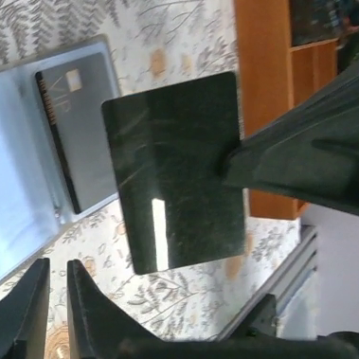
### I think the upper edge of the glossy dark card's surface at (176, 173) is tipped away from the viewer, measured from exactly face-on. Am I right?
no

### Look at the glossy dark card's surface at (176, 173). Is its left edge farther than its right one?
no

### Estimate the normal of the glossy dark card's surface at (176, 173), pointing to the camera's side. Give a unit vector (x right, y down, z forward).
x=0.27, y=0.30, z=-0.92

